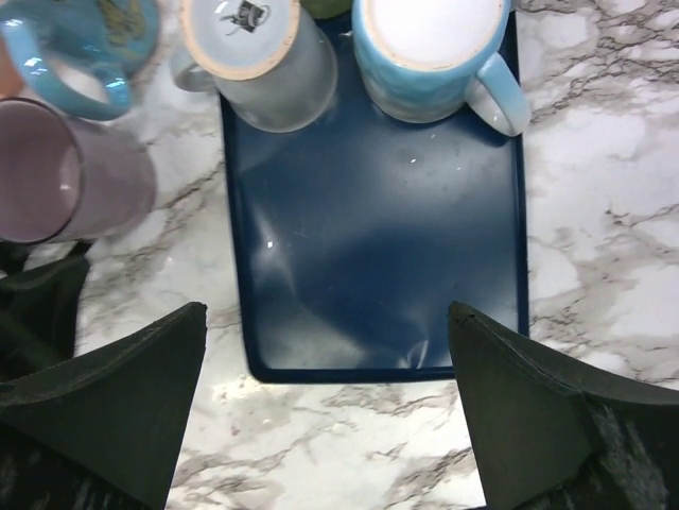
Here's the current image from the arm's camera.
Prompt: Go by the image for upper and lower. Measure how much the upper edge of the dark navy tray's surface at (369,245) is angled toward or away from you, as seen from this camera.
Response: 4° toward me.

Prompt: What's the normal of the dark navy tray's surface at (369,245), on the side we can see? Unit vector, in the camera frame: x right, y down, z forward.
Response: [-0.12, 0.09, -0.99]

